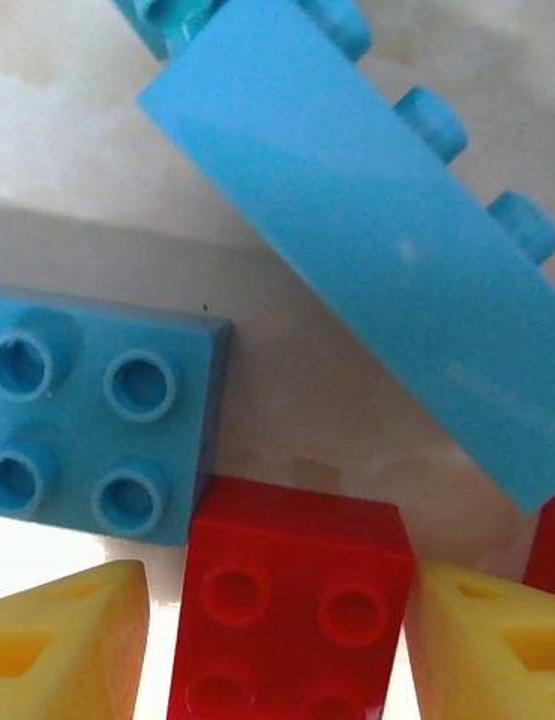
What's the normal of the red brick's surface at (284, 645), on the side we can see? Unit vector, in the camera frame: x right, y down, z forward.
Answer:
x=-0.04, y=0.15, z=-0.99
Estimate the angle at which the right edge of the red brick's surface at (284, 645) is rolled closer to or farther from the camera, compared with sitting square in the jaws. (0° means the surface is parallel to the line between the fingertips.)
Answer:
Closer by 3 degrees.
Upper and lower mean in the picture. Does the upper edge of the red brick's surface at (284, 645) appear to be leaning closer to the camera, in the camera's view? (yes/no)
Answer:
Yes.
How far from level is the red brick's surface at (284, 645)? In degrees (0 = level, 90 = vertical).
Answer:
1 degree.
